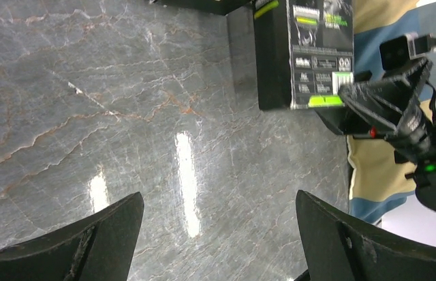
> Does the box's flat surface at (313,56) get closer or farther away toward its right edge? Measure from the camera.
farther away
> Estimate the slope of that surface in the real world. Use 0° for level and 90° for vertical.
16°
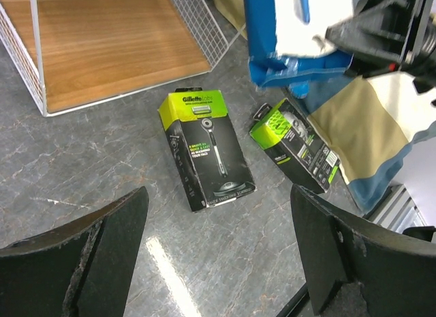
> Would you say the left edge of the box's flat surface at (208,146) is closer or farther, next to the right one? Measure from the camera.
closer
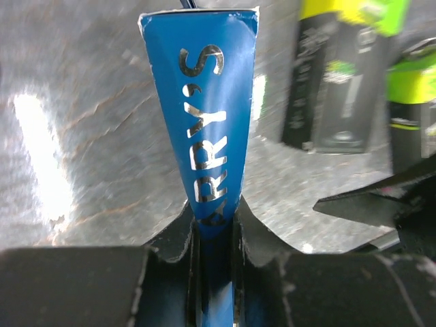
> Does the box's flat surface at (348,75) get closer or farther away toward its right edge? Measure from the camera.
farther away
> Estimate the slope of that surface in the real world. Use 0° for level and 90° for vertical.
0°
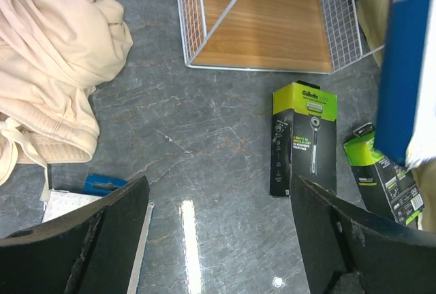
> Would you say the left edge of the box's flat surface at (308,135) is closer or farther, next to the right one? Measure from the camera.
closer
